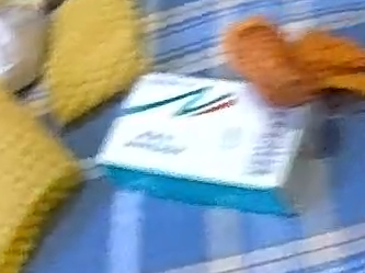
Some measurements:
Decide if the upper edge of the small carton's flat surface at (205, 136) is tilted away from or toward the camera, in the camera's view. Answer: away
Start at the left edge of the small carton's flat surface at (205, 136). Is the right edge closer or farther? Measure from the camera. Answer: closer
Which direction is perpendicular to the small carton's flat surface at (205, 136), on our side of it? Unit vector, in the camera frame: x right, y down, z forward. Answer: x=-0.38, y=-0.61, z=-0.70
